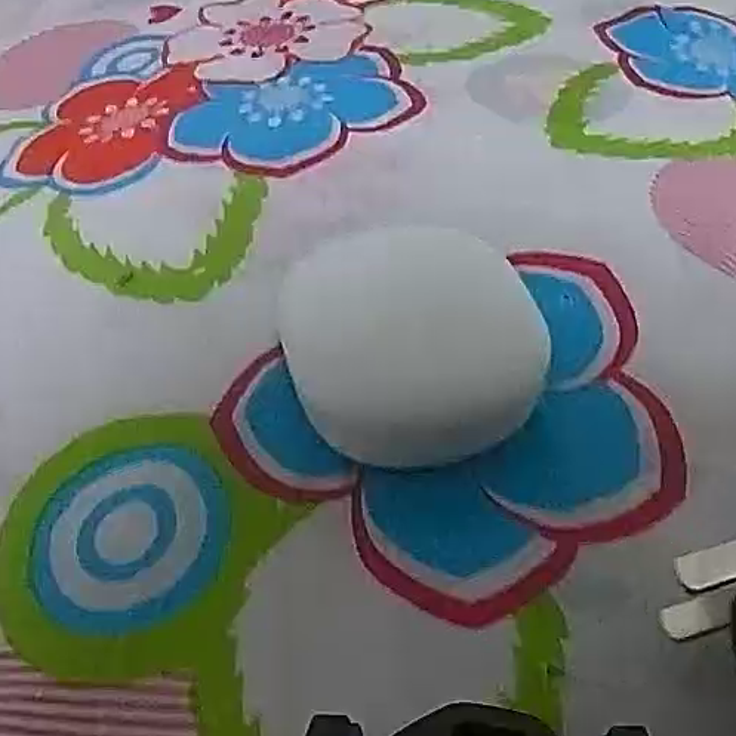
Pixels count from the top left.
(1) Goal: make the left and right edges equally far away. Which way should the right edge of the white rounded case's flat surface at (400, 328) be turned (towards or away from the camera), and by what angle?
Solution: 0°
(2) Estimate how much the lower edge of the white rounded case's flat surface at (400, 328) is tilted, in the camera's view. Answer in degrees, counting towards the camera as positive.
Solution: 44
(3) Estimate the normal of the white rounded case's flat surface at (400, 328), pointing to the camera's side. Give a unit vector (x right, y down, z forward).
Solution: [-0.03, -0.66, -0.75]
